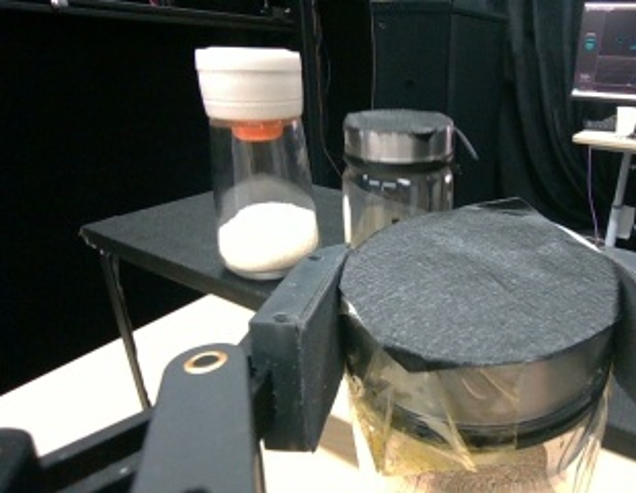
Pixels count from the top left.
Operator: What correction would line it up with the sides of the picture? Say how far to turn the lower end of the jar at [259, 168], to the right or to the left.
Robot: turn it to the left by 7°
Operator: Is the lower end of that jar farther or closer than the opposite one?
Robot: farther
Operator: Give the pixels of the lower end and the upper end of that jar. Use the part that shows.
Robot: [273, 278] and [243, 47]
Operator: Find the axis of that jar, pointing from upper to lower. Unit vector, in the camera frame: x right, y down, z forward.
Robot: x=0.08, y=0.94, z=0.34
